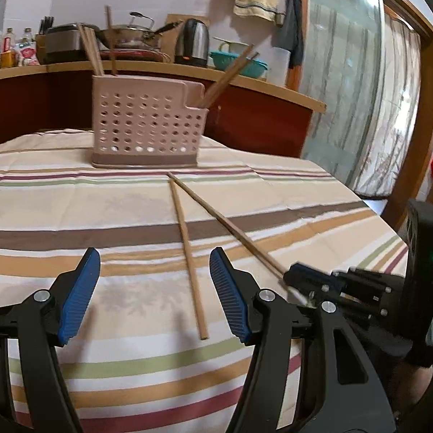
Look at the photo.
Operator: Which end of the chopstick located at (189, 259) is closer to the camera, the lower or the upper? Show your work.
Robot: Ends: lower (204, 339); upper (172, 178)
Axis, upper to lower (right, down, forward): [0.26, 0.62, -0.74]
Result: The lower end
